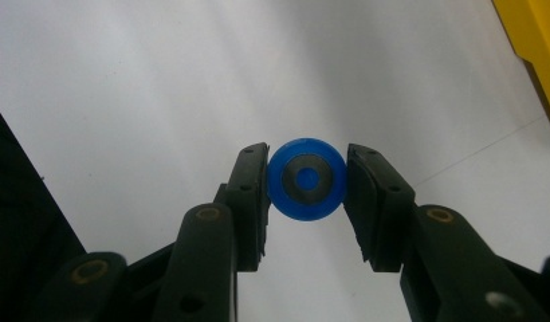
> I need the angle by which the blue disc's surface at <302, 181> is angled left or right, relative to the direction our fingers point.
2 degrees left
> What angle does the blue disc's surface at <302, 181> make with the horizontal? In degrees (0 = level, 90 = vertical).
6 degrees
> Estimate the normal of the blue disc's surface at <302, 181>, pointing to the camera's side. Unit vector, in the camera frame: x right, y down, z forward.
(-0.06, 0.01, -1.00)
